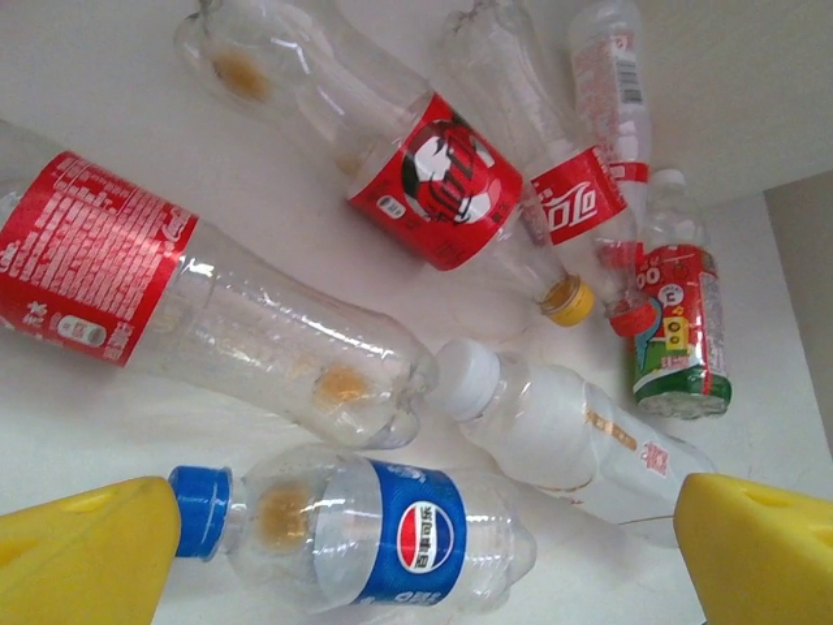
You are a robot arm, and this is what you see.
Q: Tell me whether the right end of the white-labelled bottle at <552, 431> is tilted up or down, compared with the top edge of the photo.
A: Down.
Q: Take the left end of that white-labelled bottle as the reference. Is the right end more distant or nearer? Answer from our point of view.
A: More distant.
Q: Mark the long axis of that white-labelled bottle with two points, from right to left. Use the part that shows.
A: <692, 515> and <434, 360>
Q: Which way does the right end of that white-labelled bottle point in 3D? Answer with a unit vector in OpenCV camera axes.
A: [0.82, 0.51, 0.27]
